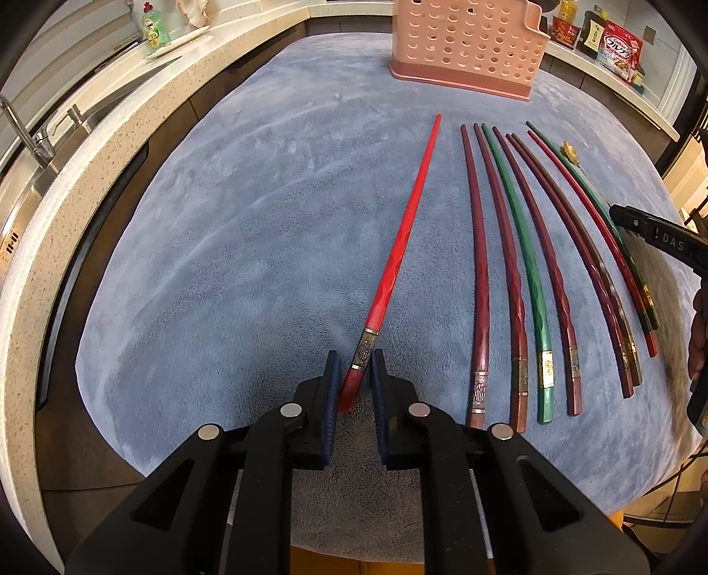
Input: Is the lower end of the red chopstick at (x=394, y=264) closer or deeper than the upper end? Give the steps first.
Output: Ends: lower (x=341, y=412); upper (x=439, y=114)
Axis, upper to lower (right, down, forward): x=-0.34, y=0.87, z=-0.36
Result: closer
